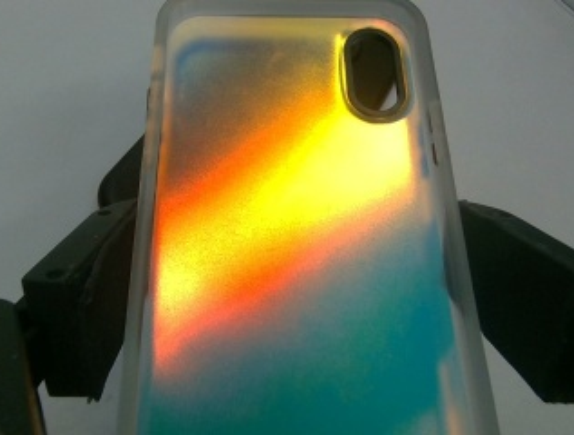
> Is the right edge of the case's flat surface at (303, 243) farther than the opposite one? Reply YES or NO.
YES
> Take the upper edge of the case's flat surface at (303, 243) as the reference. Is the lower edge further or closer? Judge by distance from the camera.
closer
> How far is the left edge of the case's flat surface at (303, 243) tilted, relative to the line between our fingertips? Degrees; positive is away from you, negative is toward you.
-3
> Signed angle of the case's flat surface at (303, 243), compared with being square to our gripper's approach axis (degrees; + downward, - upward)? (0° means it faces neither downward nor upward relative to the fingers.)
-32
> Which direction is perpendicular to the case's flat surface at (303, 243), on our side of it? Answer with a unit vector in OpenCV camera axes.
x=0.12, y=-0.23, z=-0.97
